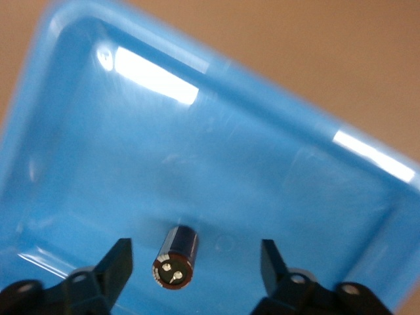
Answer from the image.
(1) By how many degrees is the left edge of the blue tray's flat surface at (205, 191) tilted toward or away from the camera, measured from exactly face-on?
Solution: away from the camera by 4 degrees
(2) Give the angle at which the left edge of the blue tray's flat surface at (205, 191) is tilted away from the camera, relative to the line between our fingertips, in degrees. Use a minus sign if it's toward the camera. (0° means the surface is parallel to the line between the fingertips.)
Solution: 2
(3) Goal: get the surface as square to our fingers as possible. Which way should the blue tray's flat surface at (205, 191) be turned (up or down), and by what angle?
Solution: turn it up by 6 degrees
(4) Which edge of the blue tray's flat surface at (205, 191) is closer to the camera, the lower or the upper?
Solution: the upper edge
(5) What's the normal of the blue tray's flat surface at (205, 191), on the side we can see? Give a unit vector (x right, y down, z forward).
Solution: x=-0.05, y=0.18, z=-0.98
